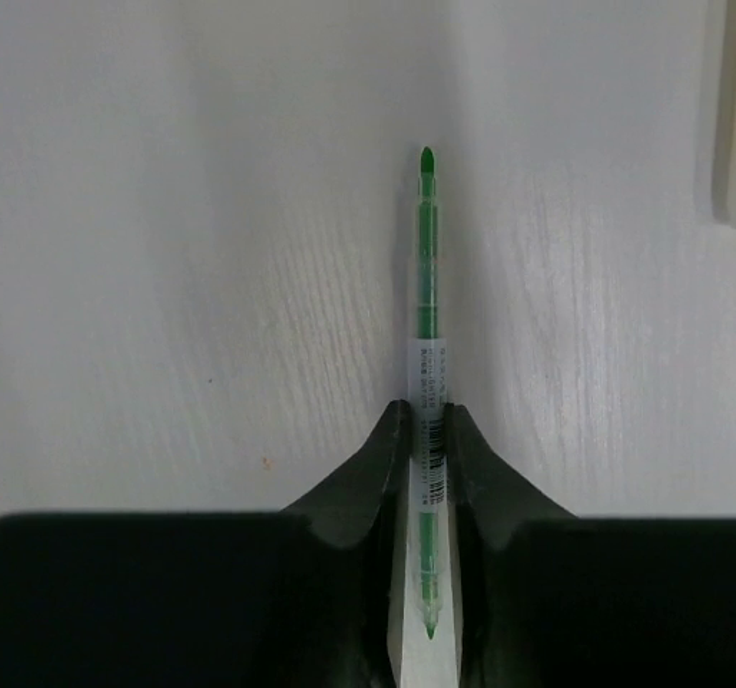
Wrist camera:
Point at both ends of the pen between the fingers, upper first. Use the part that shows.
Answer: (426,148) and (429,638)
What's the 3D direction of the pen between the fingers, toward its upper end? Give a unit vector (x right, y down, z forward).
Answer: x=-0.03, y=-0.99, z=-0.17
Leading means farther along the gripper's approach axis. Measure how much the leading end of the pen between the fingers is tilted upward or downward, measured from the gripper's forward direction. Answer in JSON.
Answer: {"direction": "up", "degrees": 51}
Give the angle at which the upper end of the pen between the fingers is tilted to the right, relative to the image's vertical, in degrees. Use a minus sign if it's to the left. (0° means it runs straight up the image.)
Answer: 0
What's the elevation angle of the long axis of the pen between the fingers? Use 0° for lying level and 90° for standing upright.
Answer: 4°.
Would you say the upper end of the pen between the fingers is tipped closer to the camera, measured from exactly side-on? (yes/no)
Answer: Yes.
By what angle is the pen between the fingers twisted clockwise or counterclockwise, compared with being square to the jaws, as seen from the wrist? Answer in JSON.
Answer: {"direction": "CCW", "degrees": 1}
